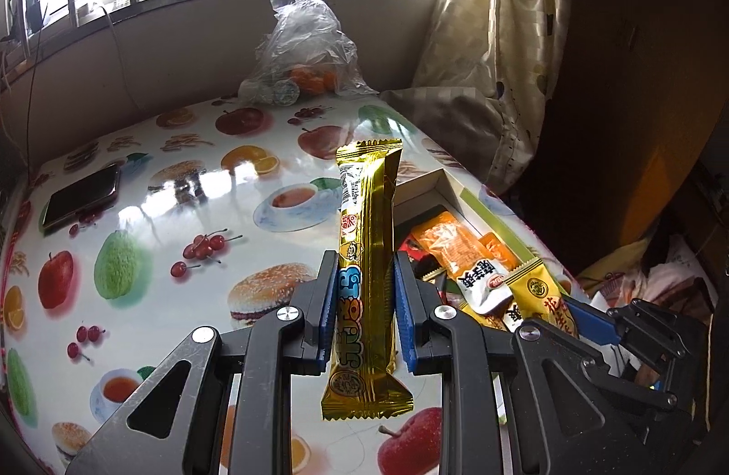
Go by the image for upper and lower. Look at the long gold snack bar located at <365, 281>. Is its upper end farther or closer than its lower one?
Farther.
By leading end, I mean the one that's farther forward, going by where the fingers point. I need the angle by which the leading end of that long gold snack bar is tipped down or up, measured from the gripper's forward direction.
46° up.
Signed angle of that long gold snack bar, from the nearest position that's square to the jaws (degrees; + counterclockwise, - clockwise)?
-3
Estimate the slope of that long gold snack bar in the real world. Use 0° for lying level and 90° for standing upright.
17°.
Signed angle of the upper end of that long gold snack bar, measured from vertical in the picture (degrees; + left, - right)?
-2
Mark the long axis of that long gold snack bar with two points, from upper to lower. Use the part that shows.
<369, 138> and <360, 421>
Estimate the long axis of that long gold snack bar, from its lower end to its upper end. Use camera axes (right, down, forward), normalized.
(0.03, -0.95, 0.31)
